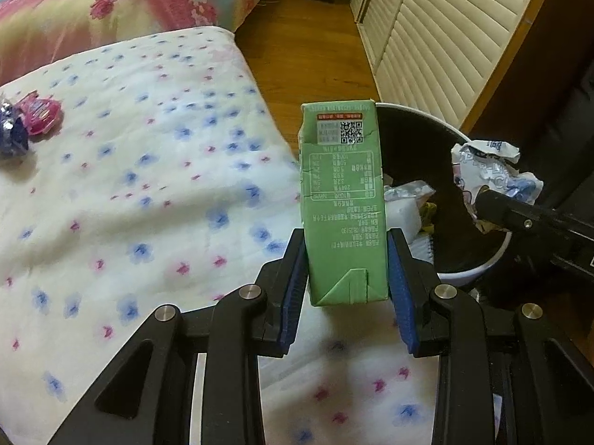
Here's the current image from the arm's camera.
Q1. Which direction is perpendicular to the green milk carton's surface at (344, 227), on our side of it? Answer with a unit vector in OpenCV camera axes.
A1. (-0.17, 0.01, -0.98)

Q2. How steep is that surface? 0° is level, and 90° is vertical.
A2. 37 degrees

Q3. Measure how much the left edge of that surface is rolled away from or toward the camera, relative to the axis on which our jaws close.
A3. 1 degree away

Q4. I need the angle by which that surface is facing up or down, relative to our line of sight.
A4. 2 degrees down

